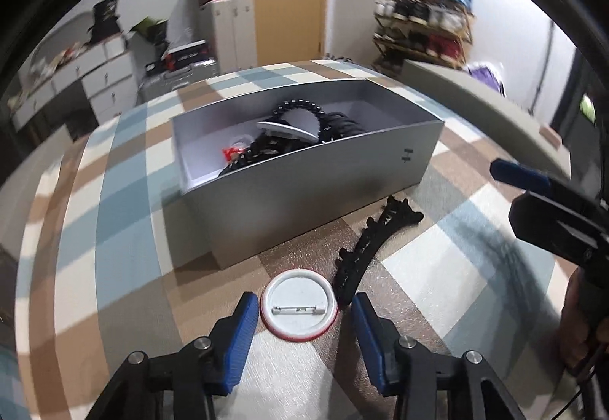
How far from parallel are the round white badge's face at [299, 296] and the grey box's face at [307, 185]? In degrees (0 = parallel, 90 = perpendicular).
89 degrees
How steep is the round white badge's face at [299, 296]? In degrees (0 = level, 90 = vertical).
2 degrees
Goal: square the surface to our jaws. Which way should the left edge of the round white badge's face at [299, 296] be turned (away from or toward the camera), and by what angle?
0 degrees
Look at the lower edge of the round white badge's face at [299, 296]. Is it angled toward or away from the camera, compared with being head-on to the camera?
Toward
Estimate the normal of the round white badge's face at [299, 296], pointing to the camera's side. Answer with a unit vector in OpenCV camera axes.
x=0.01, y=-0.68, z=-0.73
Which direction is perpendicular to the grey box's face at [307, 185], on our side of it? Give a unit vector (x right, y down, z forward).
x=0.49, y=0.65, z=-0.58
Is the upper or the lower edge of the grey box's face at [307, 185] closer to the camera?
Upper
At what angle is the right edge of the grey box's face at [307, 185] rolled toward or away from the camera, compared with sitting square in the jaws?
Away by 30 degrees
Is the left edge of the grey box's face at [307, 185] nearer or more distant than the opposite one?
Nearer
